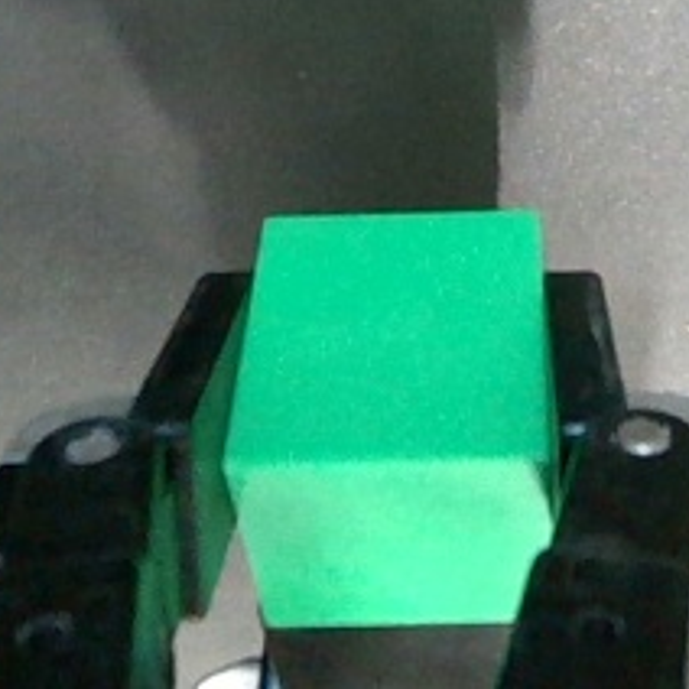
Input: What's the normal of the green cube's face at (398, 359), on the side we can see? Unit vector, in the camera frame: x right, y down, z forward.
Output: x=-0.10, y=-0.57, z=-0.82
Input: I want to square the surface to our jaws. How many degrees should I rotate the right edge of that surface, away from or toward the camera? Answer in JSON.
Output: {"turn": "away", "degrees": 1}
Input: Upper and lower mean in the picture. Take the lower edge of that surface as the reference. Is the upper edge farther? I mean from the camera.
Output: yes
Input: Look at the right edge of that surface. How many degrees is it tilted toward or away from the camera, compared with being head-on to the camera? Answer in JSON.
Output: {"direction": "toward", "degrees": 5}
